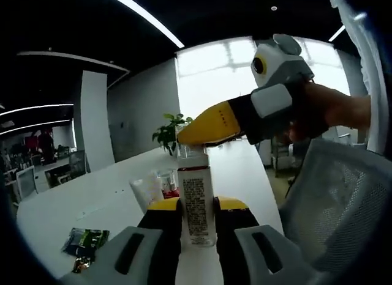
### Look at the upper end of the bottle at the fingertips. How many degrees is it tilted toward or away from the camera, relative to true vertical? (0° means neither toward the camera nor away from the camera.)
15 degrees away

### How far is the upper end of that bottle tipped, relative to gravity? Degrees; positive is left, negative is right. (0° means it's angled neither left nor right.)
-4

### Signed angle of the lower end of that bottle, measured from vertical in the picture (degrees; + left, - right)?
-6

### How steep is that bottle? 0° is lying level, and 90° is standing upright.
75 degrees

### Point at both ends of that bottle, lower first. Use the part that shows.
(202,247) and (190,144)

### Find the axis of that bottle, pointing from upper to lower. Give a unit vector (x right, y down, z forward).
(0.09, 0.99, -0.12)

